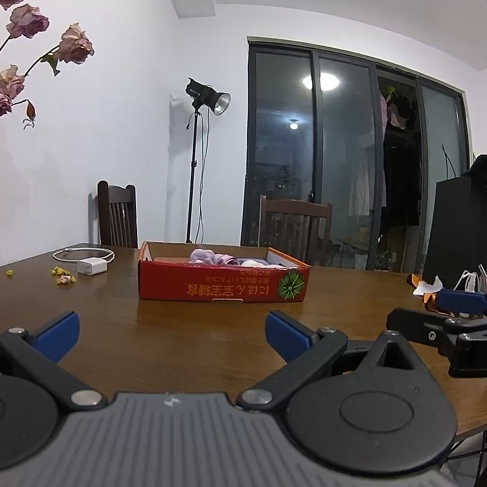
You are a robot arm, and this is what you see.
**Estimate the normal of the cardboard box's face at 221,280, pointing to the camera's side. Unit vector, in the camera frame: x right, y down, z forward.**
x=0.27, y=0.20, z=-0.94

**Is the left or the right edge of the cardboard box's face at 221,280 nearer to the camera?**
left

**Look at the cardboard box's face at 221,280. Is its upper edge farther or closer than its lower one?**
closer

